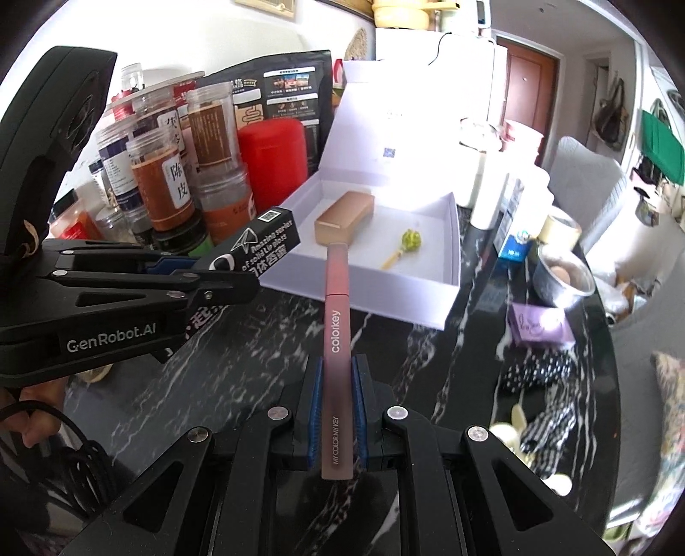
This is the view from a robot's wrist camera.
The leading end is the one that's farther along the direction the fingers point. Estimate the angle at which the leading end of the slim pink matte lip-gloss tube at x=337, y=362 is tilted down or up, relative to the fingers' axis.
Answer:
Up by 43 degrees
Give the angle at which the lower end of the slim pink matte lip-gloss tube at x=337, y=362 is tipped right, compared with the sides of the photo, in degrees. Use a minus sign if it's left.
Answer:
0
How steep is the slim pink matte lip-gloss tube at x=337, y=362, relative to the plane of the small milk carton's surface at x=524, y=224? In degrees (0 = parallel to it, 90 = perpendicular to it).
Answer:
71 degrees
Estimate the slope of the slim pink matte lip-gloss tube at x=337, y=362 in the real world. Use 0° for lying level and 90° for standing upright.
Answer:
10 degrees
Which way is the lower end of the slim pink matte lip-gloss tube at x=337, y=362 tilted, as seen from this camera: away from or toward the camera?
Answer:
Toward the camera
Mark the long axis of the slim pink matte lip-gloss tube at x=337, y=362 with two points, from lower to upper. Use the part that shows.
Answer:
x=337, y=479 and x=336, y=243
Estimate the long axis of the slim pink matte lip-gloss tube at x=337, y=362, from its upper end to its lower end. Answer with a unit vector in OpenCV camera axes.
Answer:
[0.02, 0.82, -0.58]
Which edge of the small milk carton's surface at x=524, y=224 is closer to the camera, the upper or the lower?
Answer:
The upper edge
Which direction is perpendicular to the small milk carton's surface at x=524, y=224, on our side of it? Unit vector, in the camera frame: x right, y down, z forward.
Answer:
[-0.25, 0.66, -0.71]
